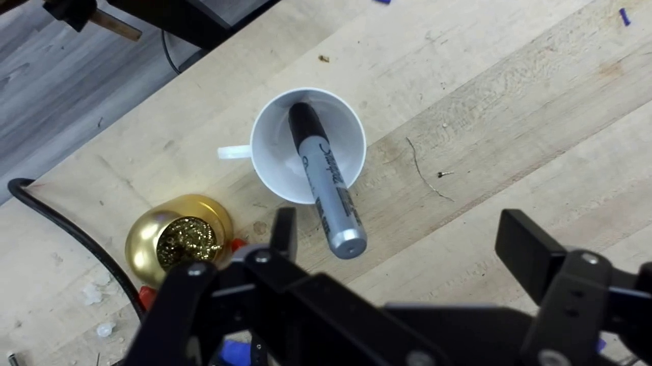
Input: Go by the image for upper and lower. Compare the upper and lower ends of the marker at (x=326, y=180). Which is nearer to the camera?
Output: Lower.
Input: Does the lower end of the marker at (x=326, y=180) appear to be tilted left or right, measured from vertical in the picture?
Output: Right.
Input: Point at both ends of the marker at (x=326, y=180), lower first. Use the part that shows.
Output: (x=354, y=257) and (x=298, y=102)
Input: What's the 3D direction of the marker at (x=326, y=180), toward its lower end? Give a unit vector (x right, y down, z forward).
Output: (0.24, 0.67, -0.70)
